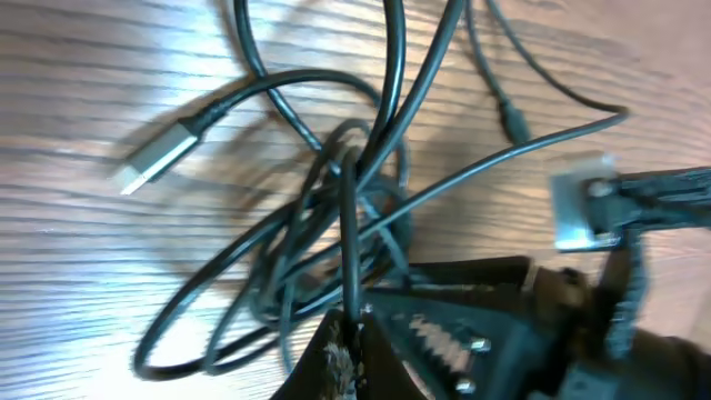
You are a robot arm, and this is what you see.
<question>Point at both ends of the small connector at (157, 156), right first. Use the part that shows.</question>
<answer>(196, 127) and (115, 188)</answer>
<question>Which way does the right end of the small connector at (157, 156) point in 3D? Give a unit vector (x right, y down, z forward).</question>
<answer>(0.77, -0.63, 0.10)</answer>
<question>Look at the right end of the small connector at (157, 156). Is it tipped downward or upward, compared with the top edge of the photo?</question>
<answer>Up.</answer>
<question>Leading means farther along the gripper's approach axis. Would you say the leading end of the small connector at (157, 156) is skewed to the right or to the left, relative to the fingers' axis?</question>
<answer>Right.</answer>
